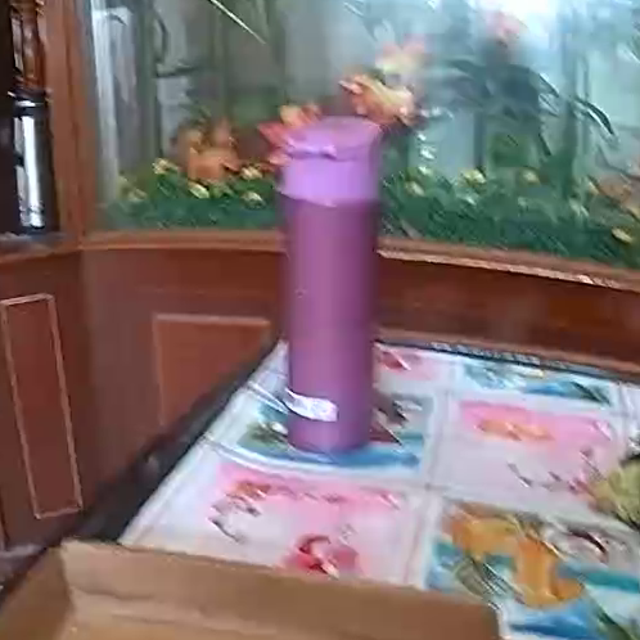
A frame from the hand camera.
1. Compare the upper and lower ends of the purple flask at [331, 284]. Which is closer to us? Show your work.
Ends: lower [328, 453]; upper [330, 117]
Axis, upper to lower (right, down, forward): [-0.02, 0.96, 0.27]
Result: upper
